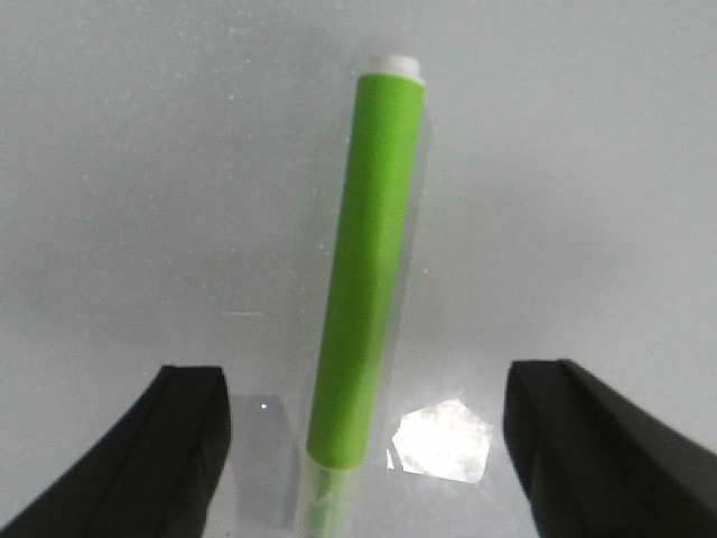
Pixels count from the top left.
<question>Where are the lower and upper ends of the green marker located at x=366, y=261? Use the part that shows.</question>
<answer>x=335, y=468 and x=397, y=55</answer>
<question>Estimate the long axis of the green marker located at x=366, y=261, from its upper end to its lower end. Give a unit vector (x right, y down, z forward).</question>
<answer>(-0.15, 0.98, 0.12)</answer>
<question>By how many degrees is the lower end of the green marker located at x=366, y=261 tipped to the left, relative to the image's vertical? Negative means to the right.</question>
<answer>9</answer>
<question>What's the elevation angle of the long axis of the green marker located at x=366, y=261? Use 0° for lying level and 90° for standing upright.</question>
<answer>1°</answer>
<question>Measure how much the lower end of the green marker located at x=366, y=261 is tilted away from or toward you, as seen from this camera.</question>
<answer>Away from me by 7°</answer>
